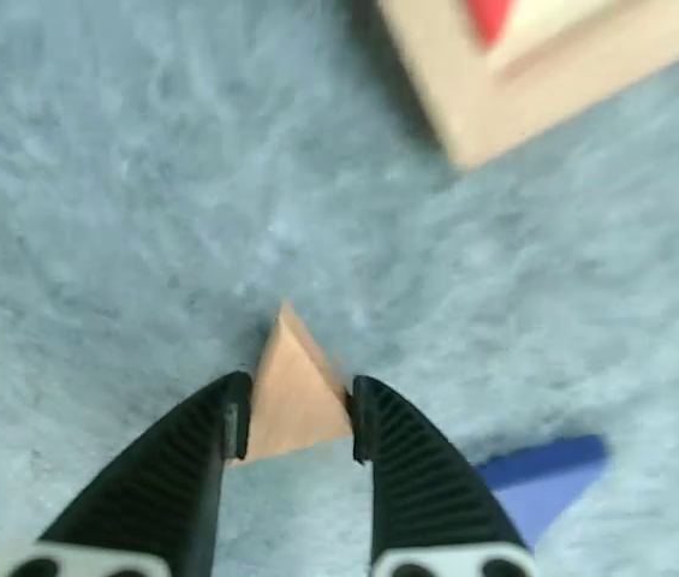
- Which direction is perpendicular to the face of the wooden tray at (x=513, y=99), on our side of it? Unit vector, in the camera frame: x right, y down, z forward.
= [0.01, 0.56, -0.83]
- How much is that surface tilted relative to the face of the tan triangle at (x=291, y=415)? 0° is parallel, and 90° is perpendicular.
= 11°
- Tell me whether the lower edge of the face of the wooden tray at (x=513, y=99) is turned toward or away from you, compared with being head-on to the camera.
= Away
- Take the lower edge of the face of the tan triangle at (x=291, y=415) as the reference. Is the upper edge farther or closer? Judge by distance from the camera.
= Closer
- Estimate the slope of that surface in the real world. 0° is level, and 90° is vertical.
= 10°
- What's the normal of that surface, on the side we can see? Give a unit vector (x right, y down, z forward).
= [-0.05, 0.39, -0.92]
